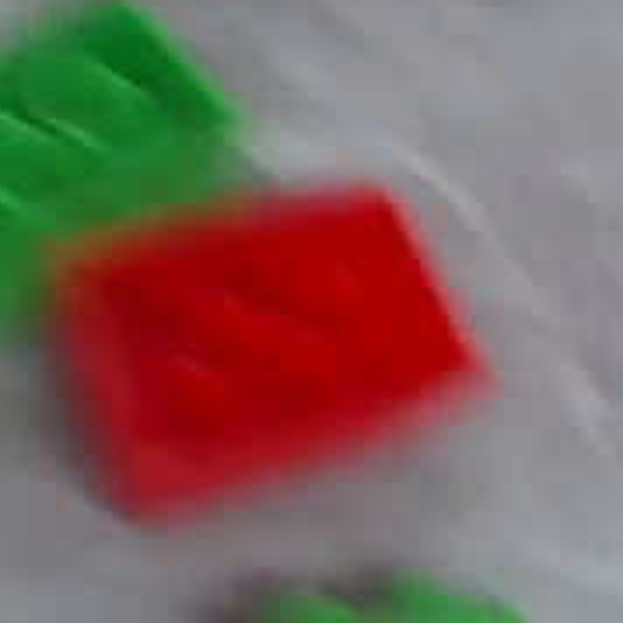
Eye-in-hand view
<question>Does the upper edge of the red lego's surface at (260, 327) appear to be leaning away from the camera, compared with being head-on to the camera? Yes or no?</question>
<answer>yes</answer>
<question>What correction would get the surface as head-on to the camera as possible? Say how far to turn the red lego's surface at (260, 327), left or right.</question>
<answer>turn it left by 12°</answer>
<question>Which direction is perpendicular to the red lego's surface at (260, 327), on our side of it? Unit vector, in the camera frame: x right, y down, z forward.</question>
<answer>[0.22, -0.43, -0.88]</answer>
